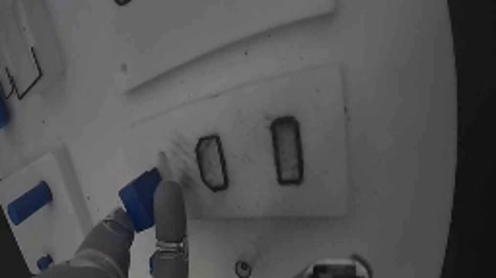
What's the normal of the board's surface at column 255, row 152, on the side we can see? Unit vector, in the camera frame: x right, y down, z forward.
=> (-0.27, 0.30, -0.91)
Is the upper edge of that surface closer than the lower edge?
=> Yes.
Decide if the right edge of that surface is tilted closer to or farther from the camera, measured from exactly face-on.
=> Closer to the camera.
